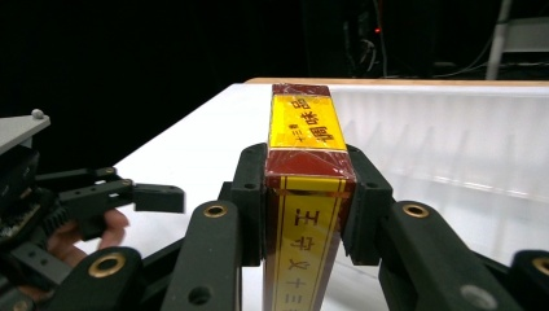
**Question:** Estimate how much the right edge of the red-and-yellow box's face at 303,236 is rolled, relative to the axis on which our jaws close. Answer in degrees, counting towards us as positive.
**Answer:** 1

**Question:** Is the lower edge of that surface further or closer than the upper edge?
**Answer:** Further

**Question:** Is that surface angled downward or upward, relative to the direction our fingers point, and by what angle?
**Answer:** 14° down

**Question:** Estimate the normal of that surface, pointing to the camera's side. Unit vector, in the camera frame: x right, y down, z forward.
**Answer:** [-0.02, 0.53, -0.85]

